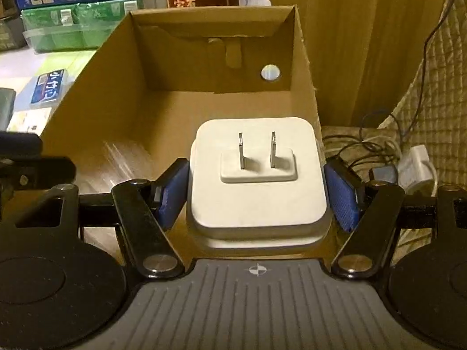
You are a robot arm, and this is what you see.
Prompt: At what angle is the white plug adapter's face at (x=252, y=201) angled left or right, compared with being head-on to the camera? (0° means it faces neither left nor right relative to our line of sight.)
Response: 0 degrees

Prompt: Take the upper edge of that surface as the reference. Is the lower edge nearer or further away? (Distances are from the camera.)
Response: nearer

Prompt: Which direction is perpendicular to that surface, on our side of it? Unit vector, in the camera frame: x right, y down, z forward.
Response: (-0.05, -0.56, -0.83)

